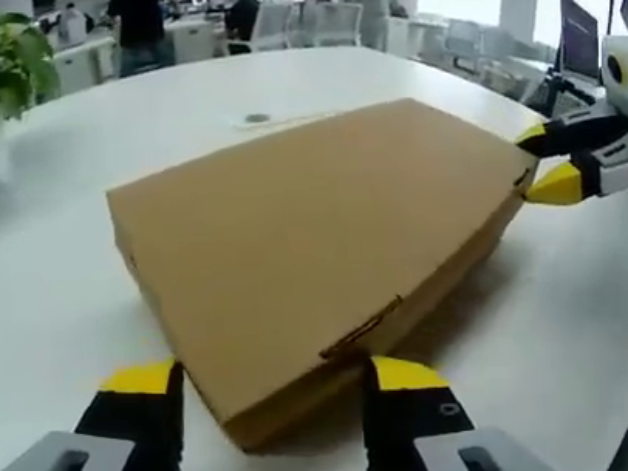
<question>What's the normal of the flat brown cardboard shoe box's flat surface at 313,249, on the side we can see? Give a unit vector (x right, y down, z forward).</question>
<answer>(0.07, -0.73, -0.68)</answer>
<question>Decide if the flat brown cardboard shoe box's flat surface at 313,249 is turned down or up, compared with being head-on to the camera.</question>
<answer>Up.</answer>
